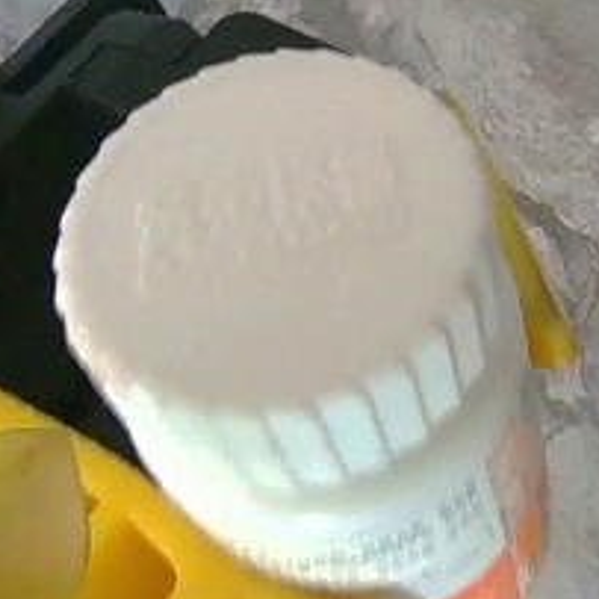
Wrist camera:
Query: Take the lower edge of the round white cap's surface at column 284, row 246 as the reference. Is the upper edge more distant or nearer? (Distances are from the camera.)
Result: More distant
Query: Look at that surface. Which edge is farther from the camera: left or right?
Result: Left
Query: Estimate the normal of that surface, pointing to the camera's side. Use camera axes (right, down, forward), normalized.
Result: x=-0.22, y=-0.44, z=-0.87
